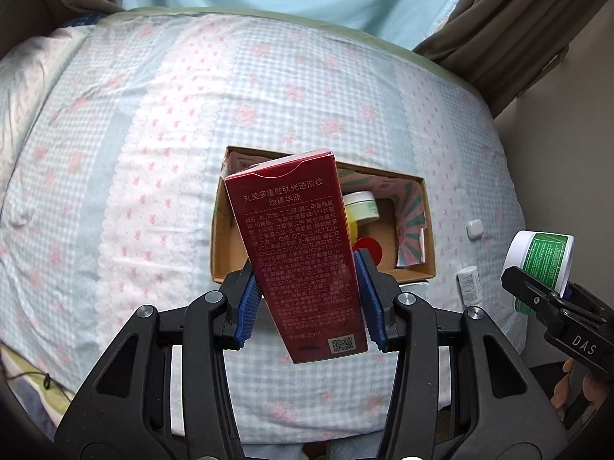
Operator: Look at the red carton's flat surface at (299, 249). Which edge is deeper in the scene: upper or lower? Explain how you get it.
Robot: Normal (right, down, forward): [-0.03, 0.24, -0.97]
Result: Lower.
